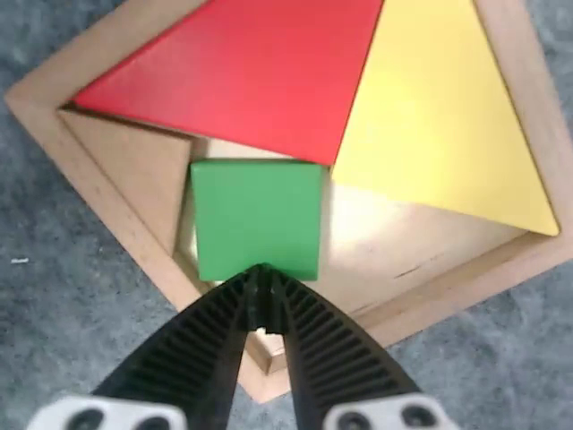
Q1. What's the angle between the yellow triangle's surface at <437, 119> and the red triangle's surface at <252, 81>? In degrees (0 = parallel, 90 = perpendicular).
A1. 1°

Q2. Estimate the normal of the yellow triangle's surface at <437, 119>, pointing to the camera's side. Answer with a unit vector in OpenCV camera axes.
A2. x=0.02, y=0.34, z=-0.94

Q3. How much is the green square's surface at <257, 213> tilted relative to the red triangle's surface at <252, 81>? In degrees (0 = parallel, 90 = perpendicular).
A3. 1°

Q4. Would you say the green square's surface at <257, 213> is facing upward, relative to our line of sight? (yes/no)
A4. No

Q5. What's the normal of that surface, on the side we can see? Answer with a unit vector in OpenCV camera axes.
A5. x=-0.01, y=0.34, z=-0.94

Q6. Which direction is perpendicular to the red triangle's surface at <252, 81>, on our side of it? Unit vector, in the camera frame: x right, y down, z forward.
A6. x=0.00, y=0.33, z=-0.94

